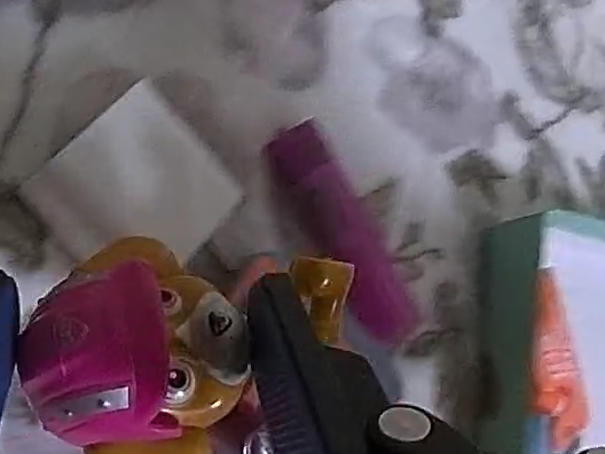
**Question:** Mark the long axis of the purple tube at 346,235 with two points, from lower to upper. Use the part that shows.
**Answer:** 407,340 and 281,131

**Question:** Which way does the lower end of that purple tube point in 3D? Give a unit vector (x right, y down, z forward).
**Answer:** (0.52, 0.83, 0.18)

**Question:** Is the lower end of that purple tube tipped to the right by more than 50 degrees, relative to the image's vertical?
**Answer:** no

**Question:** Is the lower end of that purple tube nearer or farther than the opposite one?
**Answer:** farther

